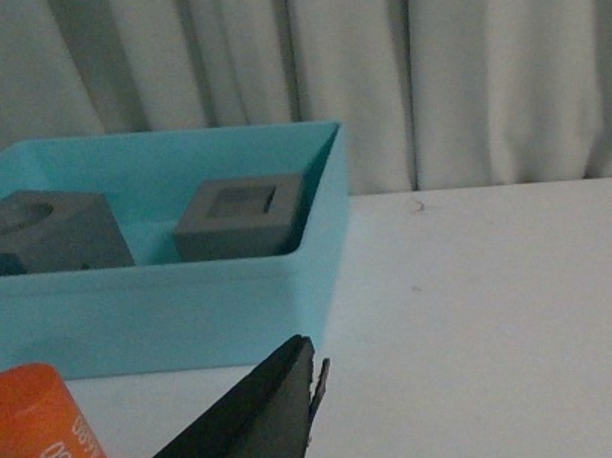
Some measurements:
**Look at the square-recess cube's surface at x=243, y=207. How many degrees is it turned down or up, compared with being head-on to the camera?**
up by 59 deg

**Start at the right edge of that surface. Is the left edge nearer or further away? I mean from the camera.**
further away

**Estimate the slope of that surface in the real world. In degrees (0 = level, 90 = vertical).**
2 deg

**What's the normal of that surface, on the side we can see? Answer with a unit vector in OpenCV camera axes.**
(-0.15, -0.82, -0.55)

